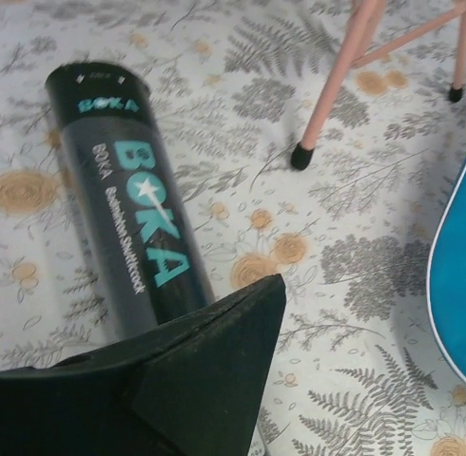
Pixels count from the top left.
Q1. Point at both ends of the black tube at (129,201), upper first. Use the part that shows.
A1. (92,62) and (163,325)

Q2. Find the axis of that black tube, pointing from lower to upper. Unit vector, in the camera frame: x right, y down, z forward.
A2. [-0.27, -0.88, 0.39]

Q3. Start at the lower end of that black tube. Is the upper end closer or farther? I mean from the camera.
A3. Farther

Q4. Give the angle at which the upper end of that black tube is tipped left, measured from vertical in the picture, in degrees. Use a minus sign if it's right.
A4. 15

